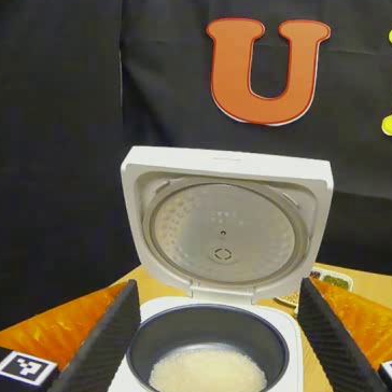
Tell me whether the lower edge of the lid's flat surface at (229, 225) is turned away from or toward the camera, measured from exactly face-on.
away from the camera
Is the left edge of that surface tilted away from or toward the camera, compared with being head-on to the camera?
away from the camera
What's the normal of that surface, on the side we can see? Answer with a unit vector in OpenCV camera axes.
[-0.24, 0.58, -0.78]
